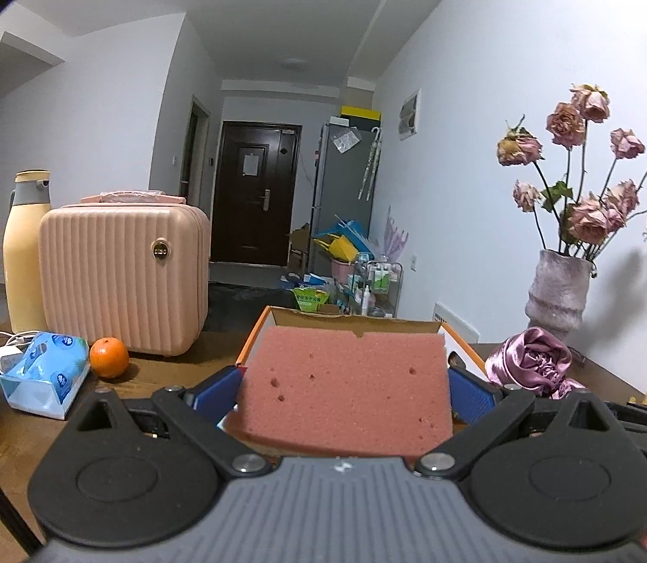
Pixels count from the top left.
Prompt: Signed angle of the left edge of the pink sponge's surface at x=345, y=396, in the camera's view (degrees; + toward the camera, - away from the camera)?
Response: -3

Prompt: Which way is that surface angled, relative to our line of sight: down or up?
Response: up

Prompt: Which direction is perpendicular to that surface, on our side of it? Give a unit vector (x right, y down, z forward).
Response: x=-0.08, y=-0.79, z=-0.61

